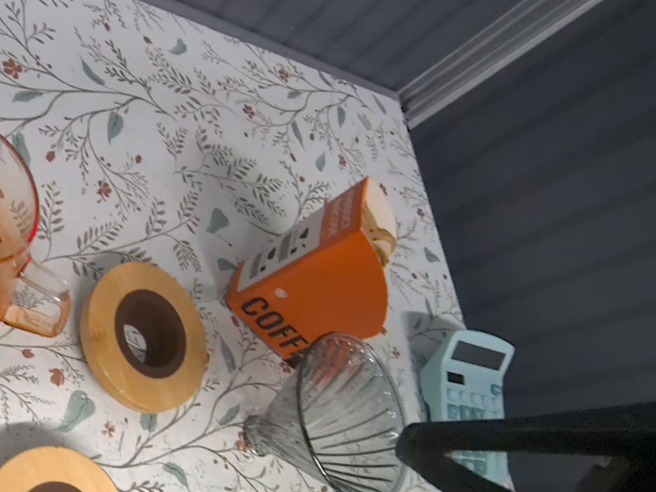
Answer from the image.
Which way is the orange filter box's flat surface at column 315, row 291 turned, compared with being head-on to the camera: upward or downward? down
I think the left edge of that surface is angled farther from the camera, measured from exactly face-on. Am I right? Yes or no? yes
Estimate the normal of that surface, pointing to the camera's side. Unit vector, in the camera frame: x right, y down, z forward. x=-0.15, y=0.59, z=-0.79
